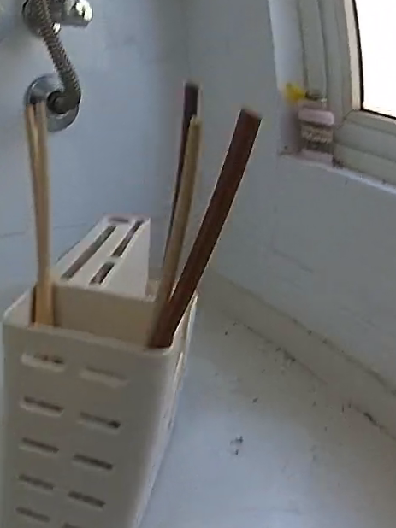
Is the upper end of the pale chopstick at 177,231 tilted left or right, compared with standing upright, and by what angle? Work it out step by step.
Ends: upper 196,117; lower 149,343
Axis, lower to upper (right, down, forward): [0.26, -0.84, -0.47]
Up: [0.13, -0.94, -0.30]
Result: right by 8 degrees
